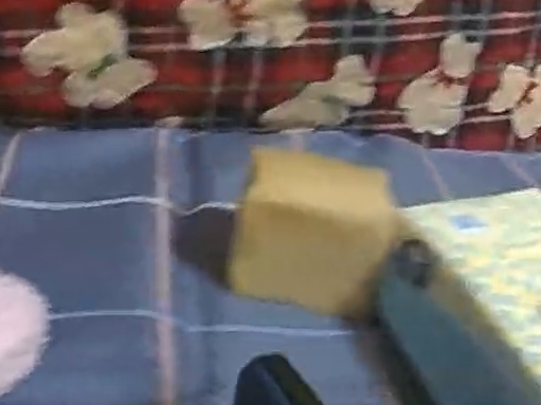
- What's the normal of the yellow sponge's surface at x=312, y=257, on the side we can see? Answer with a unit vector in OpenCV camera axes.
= [-0.04, 0.55, -0.83]
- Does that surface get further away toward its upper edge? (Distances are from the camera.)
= Nope.
